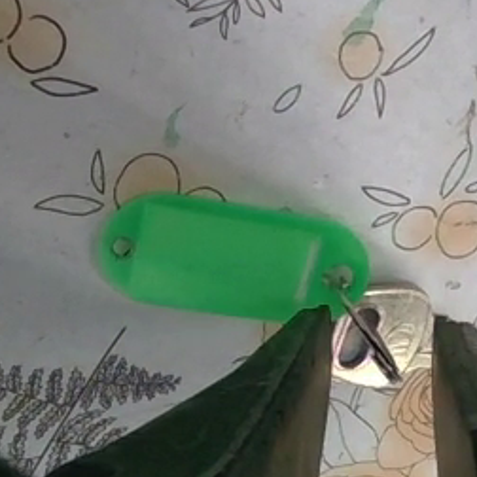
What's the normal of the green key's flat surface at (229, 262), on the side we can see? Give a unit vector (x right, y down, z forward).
[0.14, 0.44, -0.89]

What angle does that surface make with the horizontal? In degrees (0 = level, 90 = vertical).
1°

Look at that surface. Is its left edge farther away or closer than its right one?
closer

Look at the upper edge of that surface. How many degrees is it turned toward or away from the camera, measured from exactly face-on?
toward by 28°

